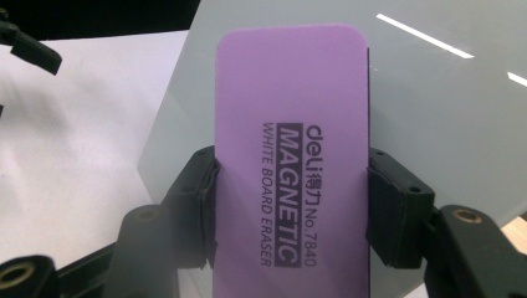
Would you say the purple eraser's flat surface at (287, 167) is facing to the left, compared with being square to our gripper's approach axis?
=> Yep.
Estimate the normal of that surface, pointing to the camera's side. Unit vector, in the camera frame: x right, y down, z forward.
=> x=-0.14, y=-0.02, z=-0.99
